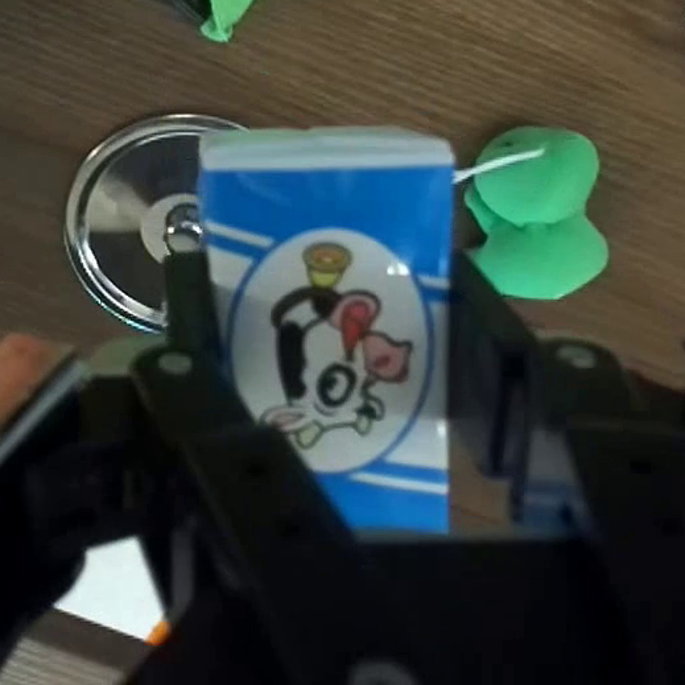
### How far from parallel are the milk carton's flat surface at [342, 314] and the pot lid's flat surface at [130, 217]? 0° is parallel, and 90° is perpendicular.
16°

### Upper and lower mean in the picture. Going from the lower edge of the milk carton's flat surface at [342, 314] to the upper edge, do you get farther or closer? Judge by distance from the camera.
Closer

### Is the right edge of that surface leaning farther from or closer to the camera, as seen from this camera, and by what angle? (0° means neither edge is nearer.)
Farther by 3°

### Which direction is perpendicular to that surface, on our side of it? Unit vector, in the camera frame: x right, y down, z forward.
(0.05, 0.30, -0.95)

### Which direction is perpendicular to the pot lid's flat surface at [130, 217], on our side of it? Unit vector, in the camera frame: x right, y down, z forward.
(0.07, 0.54, -0.84)

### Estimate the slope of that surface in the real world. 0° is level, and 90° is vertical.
1°

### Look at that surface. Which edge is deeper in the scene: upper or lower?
Lower

